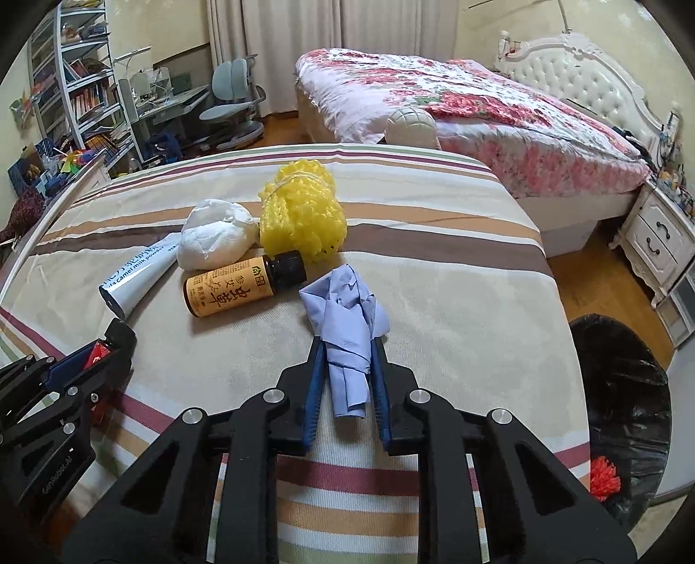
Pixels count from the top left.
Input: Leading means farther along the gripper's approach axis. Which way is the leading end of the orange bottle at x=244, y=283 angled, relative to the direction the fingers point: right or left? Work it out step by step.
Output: Ends: right x=305, y=266; left x=184, y=301
Axis, left to right (right, down, forward): (0.93, -0.27, 0.27)
Fingers: (0.00, -0.26, 0.96)
Result: right
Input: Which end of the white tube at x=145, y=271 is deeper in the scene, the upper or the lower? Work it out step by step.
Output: Ends: lower x=111, y=310; upper x=182, y=235
Axis, upper to lower (right, down, forward): (-0.17, 0.63, -0.76)
Result: upper
